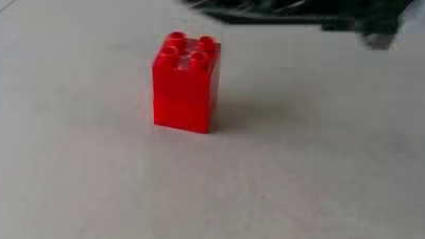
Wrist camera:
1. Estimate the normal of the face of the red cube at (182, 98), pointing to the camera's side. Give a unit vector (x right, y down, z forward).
x=-0.23, y=0.45, z=-0.86
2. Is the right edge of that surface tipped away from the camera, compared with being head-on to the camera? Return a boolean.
false
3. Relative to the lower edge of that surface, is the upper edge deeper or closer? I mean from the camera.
closer
